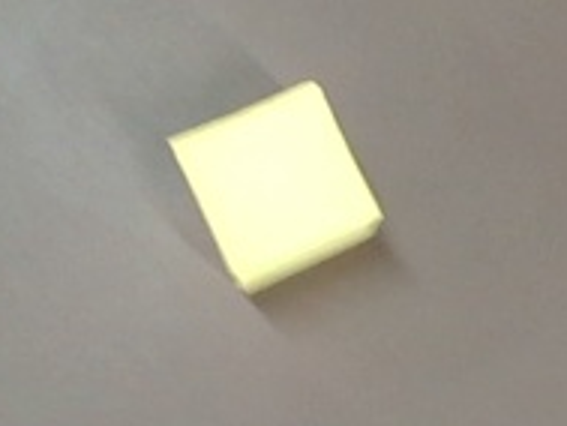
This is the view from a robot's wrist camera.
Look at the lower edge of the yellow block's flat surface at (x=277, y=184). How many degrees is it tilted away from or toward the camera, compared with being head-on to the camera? Toward by 9°.
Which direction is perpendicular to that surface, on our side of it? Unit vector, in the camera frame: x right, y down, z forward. [-0.01, -0.14, -0.99]
